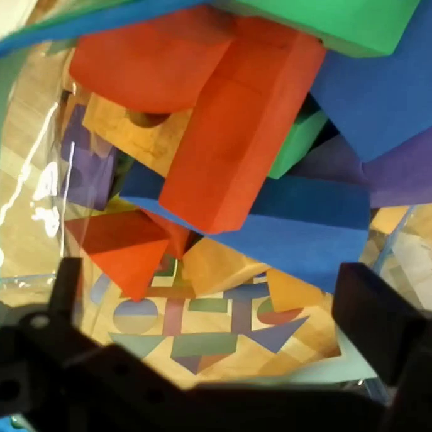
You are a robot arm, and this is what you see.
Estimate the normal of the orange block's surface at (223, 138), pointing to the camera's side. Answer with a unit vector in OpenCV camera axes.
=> (-0.42, 0.13, -0.90)
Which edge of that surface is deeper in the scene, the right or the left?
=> the left edge
